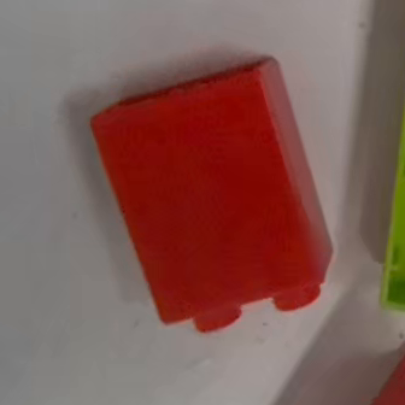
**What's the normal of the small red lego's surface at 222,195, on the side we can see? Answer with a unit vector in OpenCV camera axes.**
[-0.27, 0.31, -0.91]

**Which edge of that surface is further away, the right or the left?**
left

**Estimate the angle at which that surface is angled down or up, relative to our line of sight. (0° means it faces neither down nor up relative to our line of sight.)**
18 degrees down

